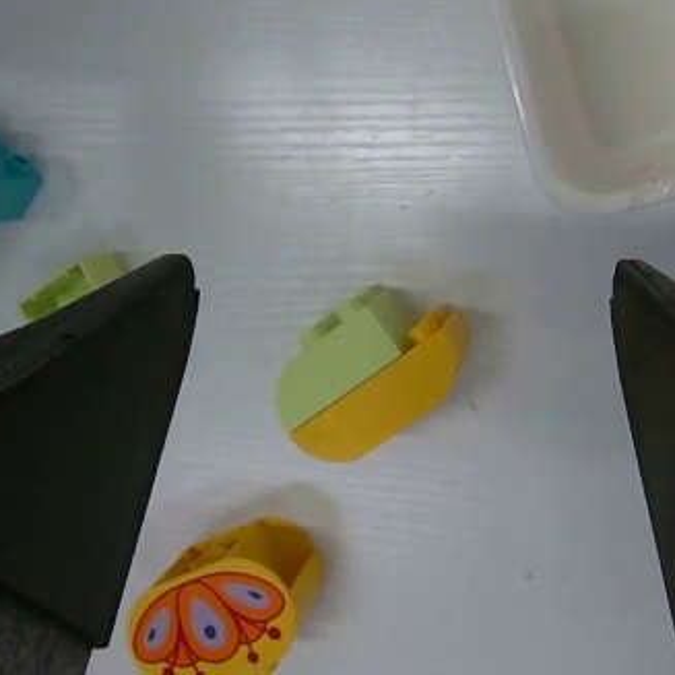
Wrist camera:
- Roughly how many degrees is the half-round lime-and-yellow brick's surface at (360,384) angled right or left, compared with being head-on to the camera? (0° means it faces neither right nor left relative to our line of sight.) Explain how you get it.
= Normal (right, down, forward): (-0.29, 0.21, -0.93)
Result: Left by 16°
